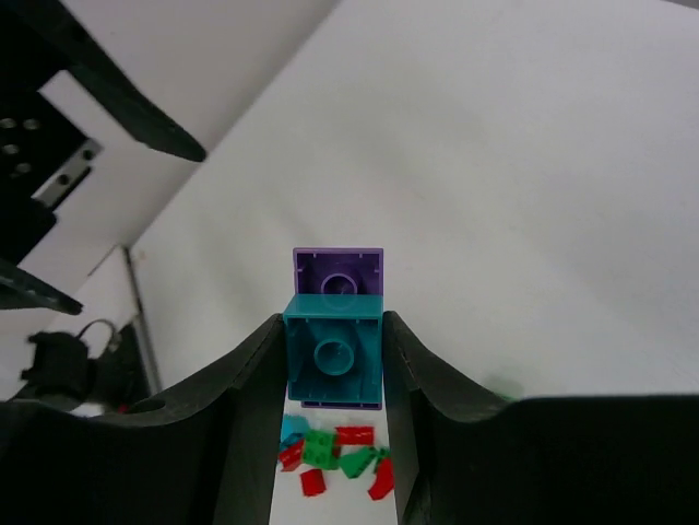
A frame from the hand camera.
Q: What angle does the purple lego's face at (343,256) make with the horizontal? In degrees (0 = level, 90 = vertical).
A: 48 deg
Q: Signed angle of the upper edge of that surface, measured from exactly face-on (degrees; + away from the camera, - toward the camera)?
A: -15
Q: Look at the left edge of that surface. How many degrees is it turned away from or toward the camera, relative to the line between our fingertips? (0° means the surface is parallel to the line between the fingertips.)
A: 4 deg away
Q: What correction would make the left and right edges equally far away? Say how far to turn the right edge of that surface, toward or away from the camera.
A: Turn it 6 deg away from the camera
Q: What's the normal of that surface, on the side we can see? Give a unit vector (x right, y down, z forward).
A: (-0.08, 0.27, -0.96)
